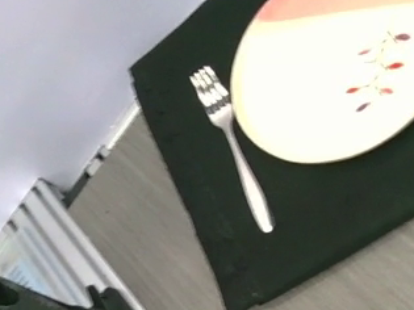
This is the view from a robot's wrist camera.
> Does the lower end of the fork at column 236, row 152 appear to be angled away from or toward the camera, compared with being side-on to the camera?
toward
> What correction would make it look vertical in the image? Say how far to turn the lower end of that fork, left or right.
turn it 22 degrees left
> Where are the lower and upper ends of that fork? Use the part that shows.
column 268, row 232 and column 202, row 67
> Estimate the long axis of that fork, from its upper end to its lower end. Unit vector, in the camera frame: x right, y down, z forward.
[0.30, 0.77, -0.57]
